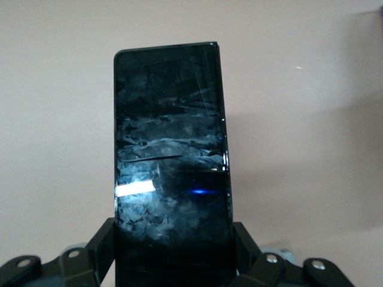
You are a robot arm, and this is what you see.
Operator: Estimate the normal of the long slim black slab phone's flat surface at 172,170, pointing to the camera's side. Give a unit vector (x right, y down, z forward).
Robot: x=-0.08, y=-0.14, z=-0.99
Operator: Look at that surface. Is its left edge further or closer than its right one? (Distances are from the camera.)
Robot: further
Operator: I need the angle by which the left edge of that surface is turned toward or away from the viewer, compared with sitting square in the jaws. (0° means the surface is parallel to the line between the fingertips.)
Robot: 5° away
